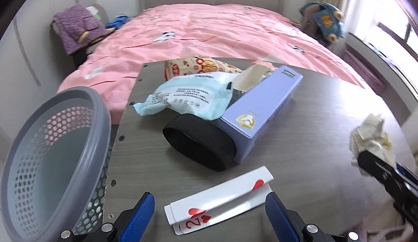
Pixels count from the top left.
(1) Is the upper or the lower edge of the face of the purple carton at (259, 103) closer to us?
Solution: The lower edge.
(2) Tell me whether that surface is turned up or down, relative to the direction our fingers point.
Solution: Up.
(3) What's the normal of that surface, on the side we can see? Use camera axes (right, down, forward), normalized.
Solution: (0.05, -0.65, -0.75)
